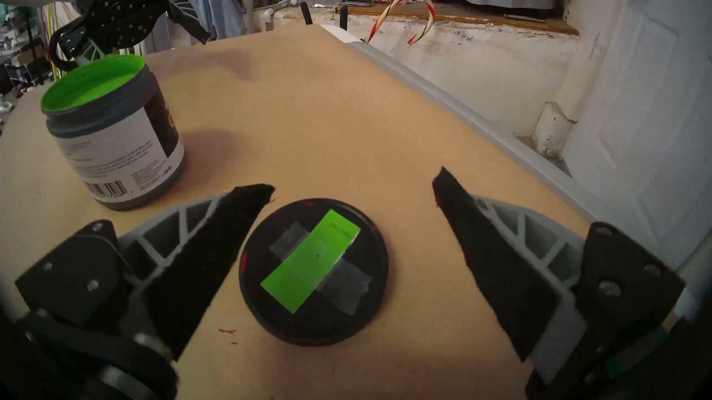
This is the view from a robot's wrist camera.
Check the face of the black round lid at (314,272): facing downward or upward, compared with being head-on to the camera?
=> Up.
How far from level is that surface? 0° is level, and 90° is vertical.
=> 2°.
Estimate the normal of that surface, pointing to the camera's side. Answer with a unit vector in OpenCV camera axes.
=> [0.00, -0.58, -0.82]
